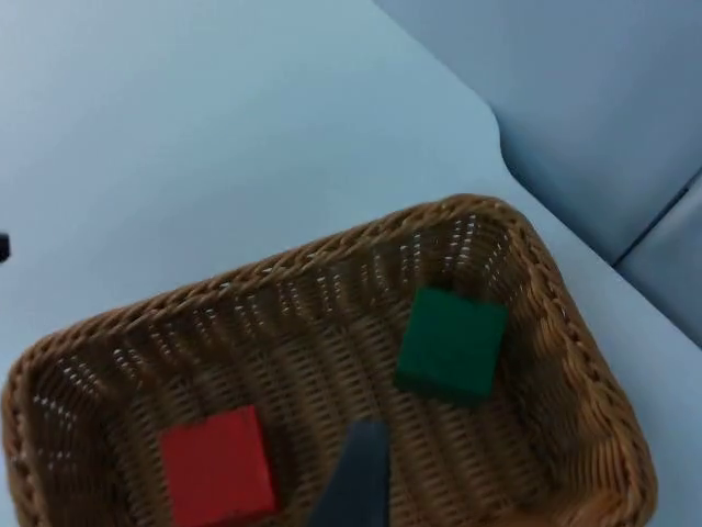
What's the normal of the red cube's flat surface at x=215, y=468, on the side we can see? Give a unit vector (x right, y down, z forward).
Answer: [0.00, -0.38, -0.92]
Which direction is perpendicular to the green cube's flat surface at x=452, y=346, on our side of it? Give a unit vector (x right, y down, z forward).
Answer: [-0.04, -0.37, -0.93]
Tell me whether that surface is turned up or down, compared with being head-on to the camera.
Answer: up
